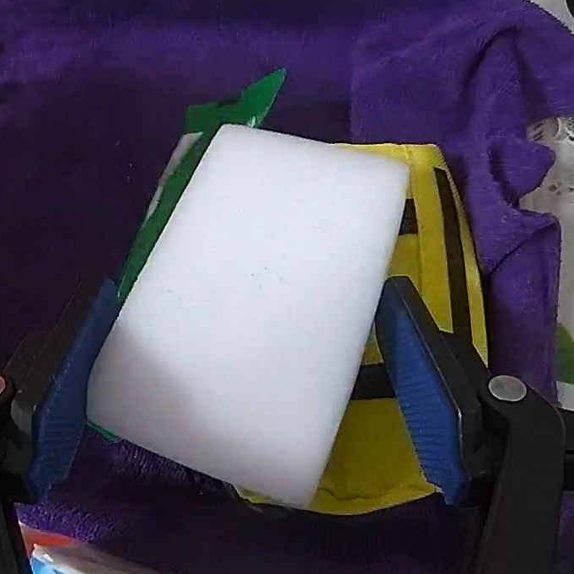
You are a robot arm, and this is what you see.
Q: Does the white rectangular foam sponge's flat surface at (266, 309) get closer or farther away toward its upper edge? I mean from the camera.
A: farther away
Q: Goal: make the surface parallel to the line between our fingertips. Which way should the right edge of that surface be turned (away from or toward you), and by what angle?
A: turn it 9 degrees away from me
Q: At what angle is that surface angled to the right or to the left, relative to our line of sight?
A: 7 degrees to the left
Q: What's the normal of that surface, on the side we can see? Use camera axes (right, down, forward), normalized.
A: [-0.09, -0.43, -0.90]
